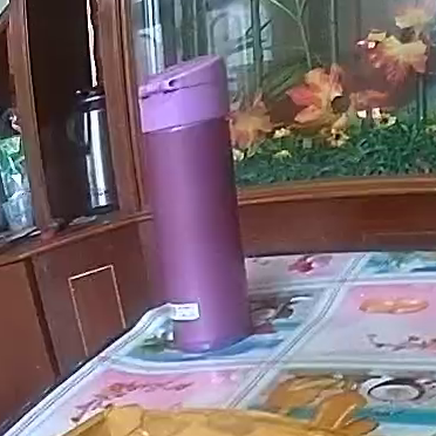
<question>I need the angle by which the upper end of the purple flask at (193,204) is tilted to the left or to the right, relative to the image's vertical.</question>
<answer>6° to the left.</answer>
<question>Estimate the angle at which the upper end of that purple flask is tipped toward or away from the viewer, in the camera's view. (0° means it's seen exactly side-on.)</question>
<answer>7° toward the viewer.</answer>
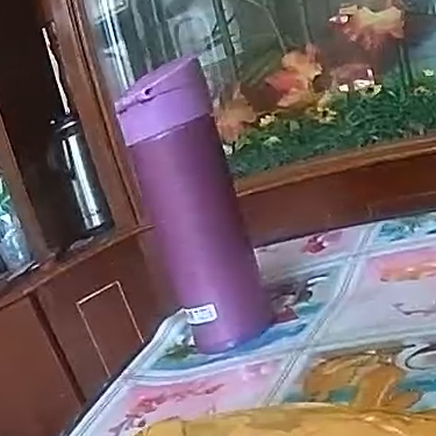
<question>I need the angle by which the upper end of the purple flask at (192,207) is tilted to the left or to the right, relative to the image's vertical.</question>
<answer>17° to the left.</answer>
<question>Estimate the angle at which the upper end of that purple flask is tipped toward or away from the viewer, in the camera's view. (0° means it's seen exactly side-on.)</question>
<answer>7° toward the viewer.</answer>
